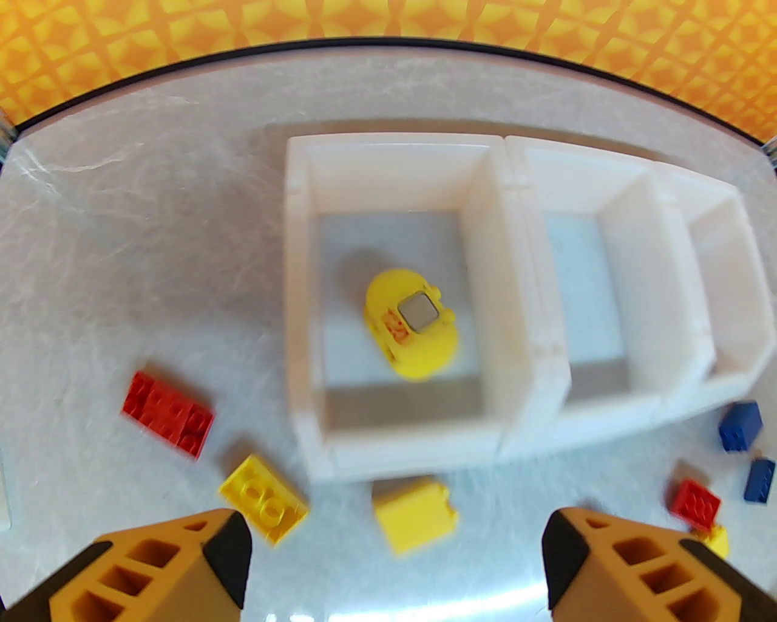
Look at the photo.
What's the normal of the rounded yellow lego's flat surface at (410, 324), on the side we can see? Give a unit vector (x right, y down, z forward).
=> [0.07, -0.23, -0.97]
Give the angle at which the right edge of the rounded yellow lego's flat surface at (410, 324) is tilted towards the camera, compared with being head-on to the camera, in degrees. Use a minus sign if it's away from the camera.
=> -7
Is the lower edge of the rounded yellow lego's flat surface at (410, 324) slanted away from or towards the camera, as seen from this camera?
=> Towards.
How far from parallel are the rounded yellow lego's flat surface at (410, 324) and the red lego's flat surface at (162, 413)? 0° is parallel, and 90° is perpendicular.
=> 1 deg.
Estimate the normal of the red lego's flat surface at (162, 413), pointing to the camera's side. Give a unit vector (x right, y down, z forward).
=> [0.08, -0.23, -0.97]
